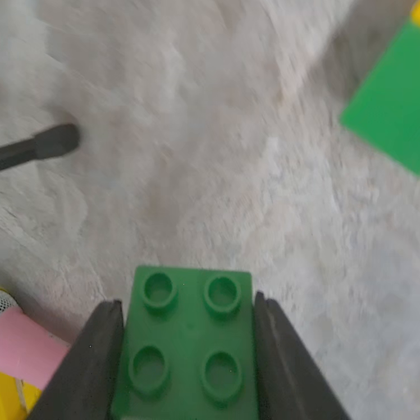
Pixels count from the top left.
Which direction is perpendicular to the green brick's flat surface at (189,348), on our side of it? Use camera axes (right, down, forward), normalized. [0.06, -0.44, -0.90]
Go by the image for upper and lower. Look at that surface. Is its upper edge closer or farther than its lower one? Farther.
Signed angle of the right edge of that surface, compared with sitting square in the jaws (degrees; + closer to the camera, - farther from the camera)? -1
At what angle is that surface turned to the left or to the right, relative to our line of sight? To the right by 1°.
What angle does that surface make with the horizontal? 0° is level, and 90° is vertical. 59°.
